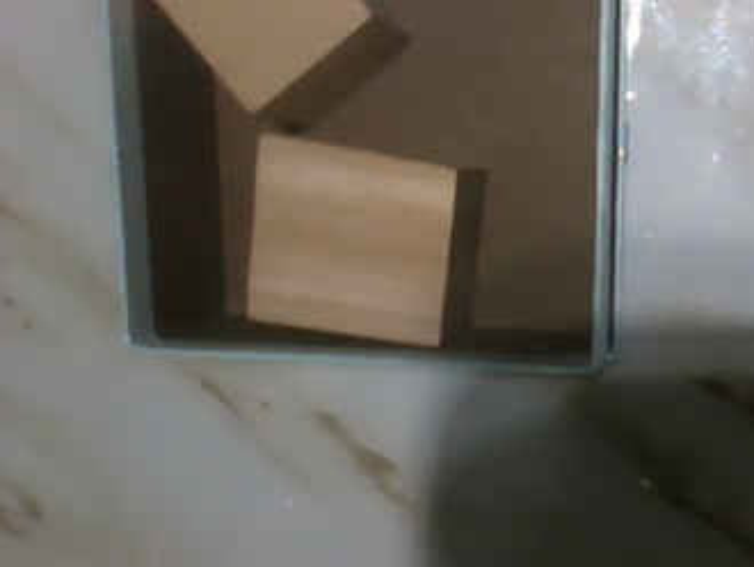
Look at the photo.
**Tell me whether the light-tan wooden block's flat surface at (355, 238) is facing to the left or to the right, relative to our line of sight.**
to the left

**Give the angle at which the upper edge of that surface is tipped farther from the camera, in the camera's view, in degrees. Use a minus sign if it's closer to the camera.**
-5

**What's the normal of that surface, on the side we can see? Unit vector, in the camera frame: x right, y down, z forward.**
[-0.25, 0.13, -0.96]

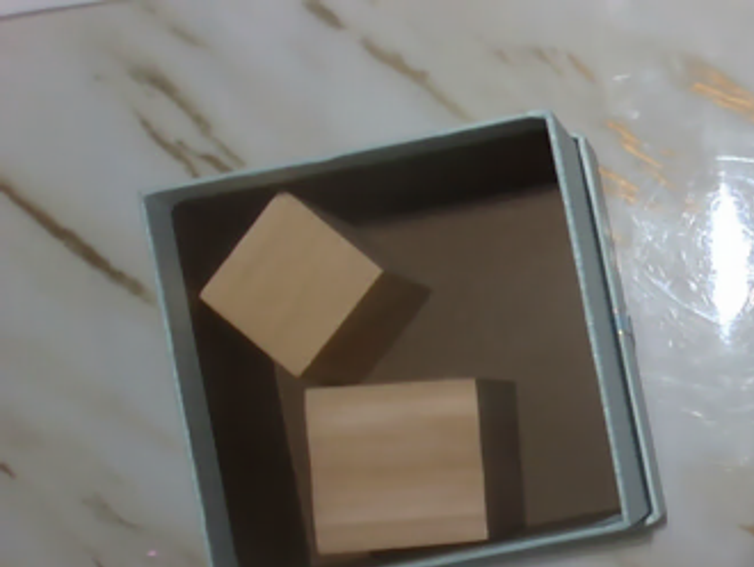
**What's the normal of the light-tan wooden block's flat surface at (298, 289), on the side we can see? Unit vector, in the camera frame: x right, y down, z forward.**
[-0.40, -0.12, -0.91]

